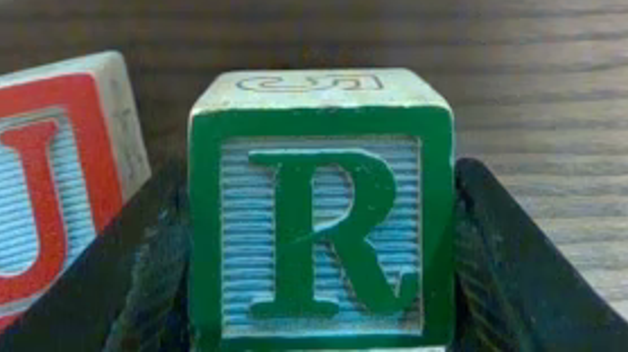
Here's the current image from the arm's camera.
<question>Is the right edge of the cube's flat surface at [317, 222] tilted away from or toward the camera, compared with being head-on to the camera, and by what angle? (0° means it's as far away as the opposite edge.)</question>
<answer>3 degrees away</answer>
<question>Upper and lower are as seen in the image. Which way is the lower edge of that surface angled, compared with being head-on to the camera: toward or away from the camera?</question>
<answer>Away</answer>
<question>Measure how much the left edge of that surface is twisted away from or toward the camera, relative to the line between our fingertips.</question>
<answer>2 degrees toward</answer>
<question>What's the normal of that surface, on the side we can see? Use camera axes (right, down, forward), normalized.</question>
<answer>[0.05, 0.22, -0.97]</answer>
